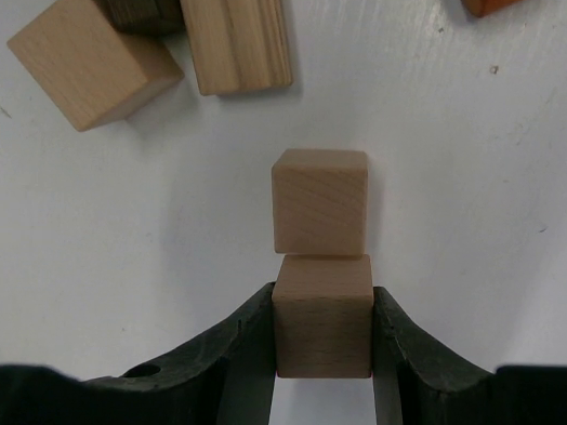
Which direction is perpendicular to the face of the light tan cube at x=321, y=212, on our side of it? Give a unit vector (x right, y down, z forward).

[-0.11, 0.36, -0.93]

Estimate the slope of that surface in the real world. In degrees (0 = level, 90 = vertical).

3°

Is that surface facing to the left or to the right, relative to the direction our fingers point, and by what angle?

1° right

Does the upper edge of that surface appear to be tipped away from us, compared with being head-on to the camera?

no

